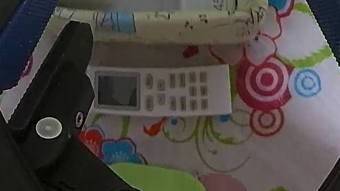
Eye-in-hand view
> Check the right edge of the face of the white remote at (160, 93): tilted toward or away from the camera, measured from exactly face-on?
Toward.
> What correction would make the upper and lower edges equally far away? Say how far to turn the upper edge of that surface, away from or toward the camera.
Turn it away from the camera by 1 degree.
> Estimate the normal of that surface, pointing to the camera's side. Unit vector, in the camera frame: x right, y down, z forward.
(-0.15, 0.02, -0.99)
